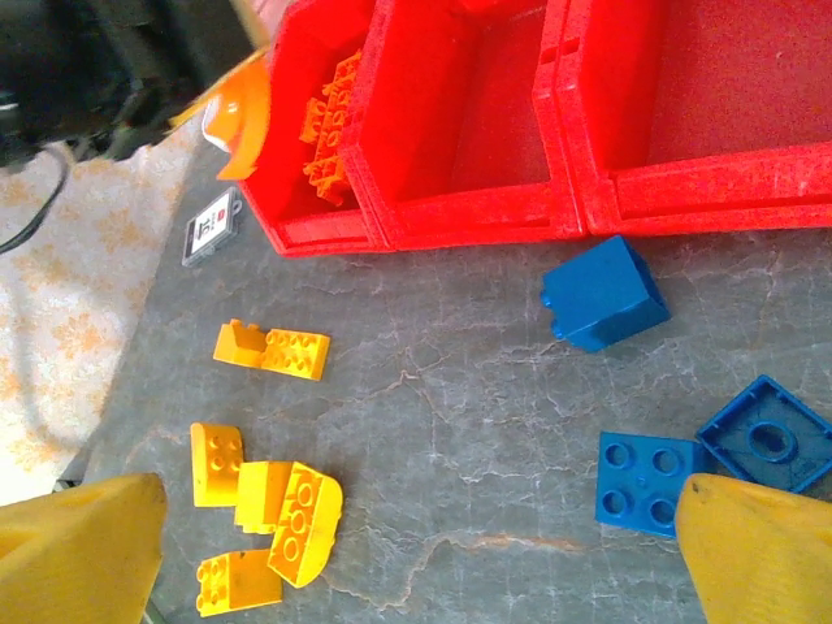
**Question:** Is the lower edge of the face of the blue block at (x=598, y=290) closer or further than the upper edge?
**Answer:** Closer.

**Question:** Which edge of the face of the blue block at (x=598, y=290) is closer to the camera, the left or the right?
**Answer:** Right.

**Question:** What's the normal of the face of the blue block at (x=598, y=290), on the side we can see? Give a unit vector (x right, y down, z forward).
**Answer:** [-0.64, -0.25, -0.72]

